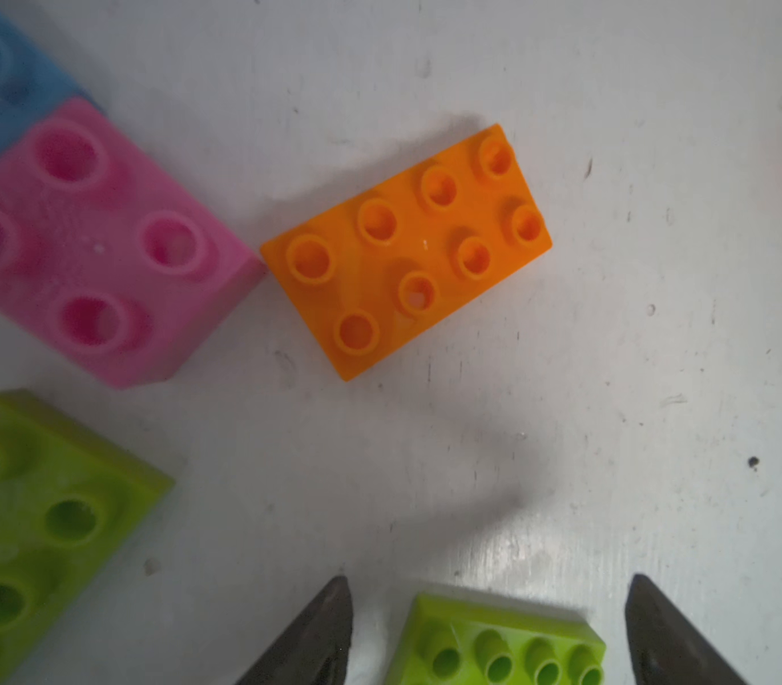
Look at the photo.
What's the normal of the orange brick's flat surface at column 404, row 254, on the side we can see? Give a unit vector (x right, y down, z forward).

x=0.13, y=0.01, z=-0.99

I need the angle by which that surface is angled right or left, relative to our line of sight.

right by 10°

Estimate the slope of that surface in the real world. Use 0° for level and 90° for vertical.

2°

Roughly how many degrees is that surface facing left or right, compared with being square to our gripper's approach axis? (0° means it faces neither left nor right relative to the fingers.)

right by 20°

